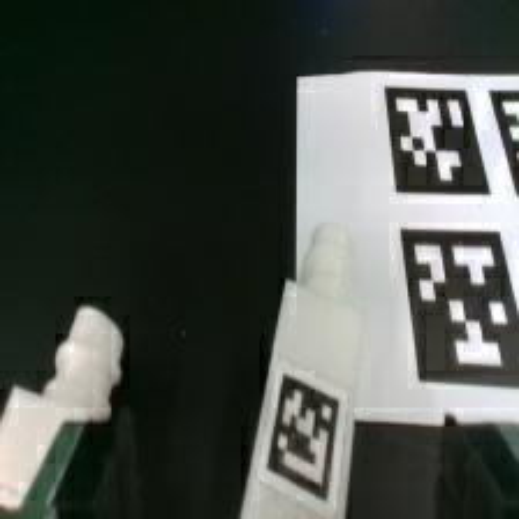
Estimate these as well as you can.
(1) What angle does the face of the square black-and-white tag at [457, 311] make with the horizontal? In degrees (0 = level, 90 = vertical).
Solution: 0°
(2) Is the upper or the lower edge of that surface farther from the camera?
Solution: upper
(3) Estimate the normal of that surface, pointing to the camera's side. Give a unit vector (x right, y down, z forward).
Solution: x=-0.06, y=-0.61, z=-0.79
